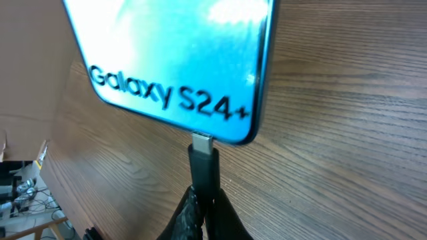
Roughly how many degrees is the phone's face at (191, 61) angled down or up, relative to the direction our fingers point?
down by 3°
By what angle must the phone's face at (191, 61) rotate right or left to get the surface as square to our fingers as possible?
turn it right by 26°
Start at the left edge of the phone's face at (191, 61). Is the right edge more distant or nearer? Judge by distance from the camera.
nearer
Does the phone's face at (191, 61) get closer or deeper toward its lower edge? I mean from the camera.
deeper
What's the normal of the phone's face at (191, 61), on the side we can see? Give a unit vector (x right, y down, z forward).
[-0.45, 0.41, -0.80]
